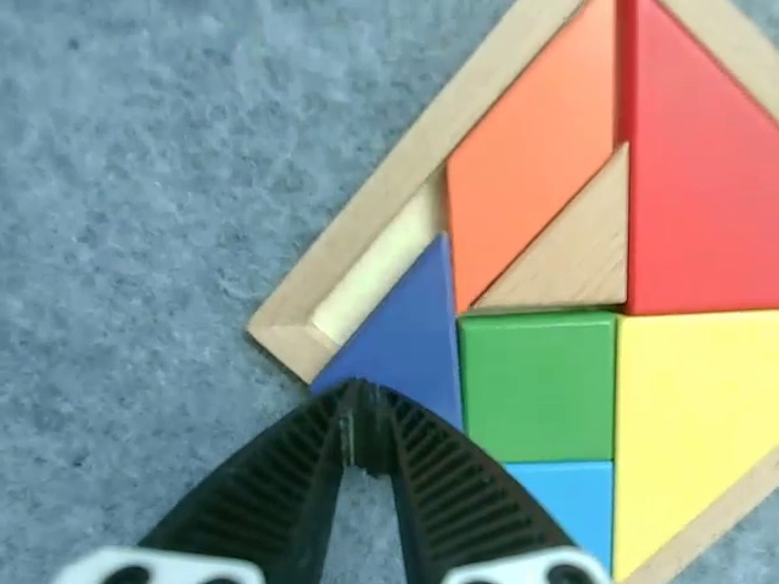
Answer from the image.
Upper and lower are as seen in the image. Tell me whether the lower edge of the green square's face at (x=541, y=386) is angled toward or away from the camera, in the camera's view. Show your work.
Normal (right, down, forward): (-0.05, 0.23, -0.97)
Result: Away.
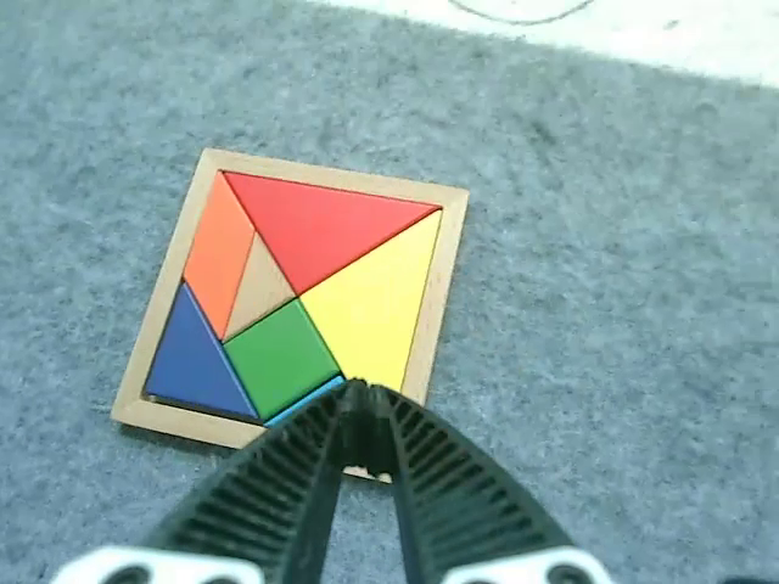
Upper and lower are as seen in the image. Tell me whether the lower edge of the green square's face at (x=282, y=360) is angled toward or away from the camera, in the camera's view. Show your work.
Normal (right, down, forward): (-0.10, -0.25, -0.96)
Result: Toward.
